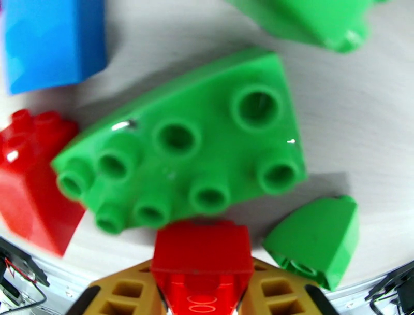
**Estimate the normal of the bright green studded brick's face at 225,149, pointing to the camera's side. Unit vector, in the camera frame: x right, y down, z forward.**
(-0.03, 0.50, -0.87)

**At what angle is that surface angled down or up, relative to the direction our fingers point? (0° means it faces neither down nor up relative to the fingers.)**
down by 3°

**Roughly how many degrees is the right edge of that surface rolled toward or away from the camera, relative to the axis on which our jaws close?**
toward by 2°

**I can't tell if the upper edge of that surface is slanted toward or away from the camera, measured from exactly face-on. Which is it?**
toward

